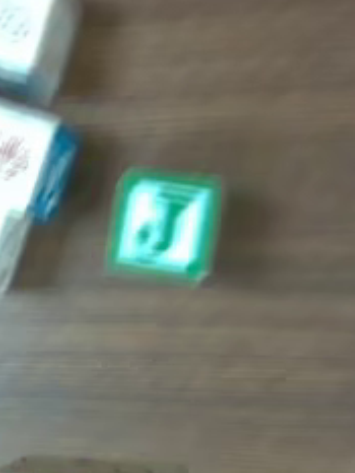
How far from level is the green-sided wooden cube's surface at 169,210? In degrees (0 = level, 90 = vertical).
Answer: 2 deg
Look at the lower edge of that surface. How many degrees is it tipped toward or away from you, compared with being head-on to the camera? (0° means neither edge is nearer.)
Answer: Toward by 5 deg
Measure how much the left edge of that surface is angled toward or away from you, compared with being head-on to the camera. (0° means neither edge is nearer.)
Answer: Away by 5 deg
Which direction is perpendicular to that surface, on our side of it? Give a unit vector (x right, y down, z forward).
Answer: (-0.08, -0.05, -1.00)
